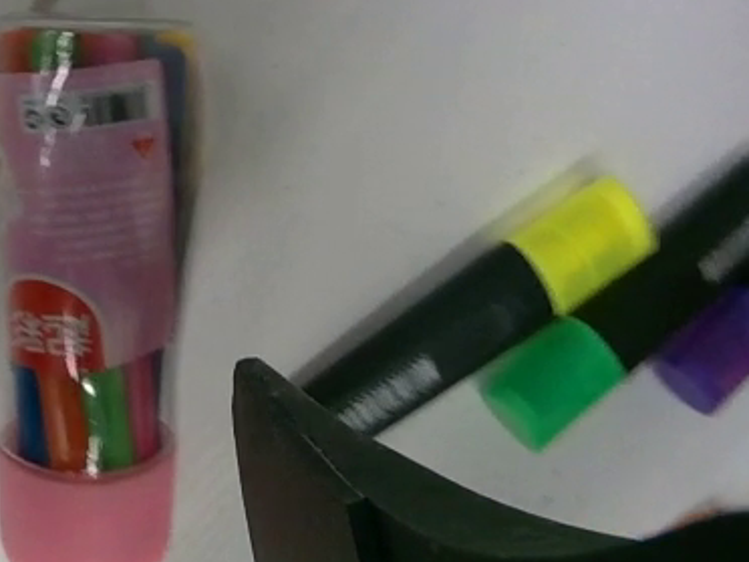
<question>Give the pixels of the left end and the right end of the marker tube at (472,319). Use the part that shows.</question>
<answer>(326,420) and (638,203)</answer>
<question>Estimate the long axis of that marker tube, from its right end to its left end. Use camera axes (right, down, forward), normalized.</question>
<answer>(-0.79, 0.57, -0.24)</answer>
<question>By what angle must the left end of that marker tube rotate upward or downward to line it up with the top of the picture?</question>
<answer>Turn it 35° up.</answer>
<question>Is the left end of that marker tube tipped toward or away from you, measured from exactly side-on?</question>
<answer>Toward.</answer>
